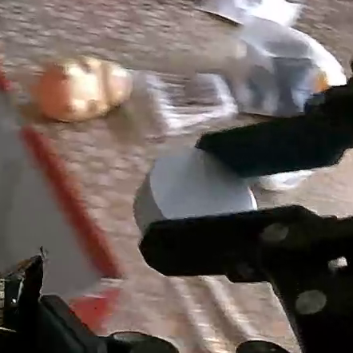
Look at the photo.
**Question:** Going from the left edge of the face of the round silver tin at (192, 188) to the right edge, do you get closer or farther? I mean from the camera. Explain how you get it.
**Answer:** Normal (right, down, forward): (0.35, -0.64, -0.68)
Result: Farther

